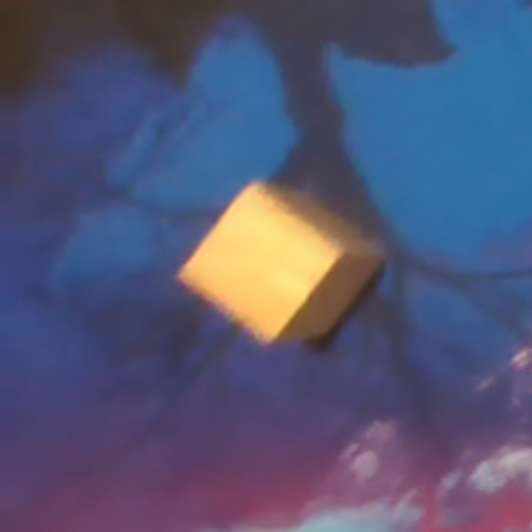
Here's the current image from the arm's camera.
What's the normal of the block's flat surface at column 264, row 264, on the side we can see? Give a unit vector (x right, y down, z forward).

x=-0.45, y=0.02, z=-0.89

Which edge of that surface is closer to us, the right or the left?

right

